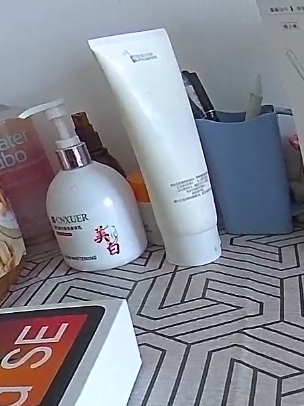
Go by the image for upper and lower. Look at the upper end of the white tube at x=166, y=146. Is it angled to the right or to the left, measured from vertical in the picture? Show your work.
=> Ends: upper x=123, y=31; lower x=196, y=266
Result: Left
